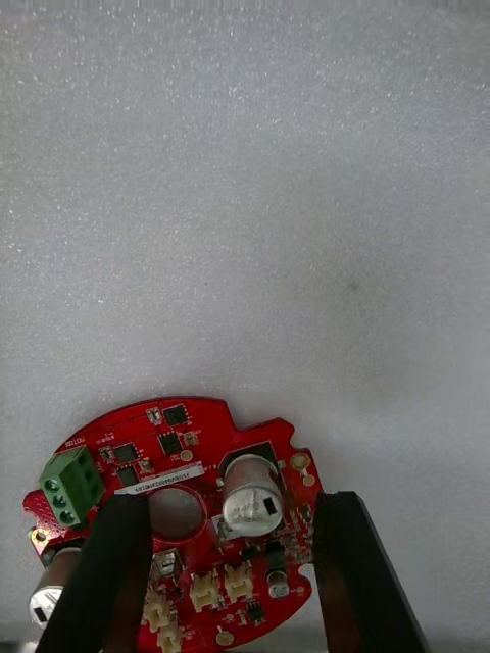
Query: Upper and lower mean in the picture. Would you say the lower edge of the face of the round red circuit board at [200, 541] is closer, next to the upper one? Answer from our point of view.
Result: no
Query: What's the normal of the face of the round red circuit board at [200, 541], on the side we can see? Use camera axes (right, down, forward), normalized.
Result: x=0.05, y=0.20, z=-0.98
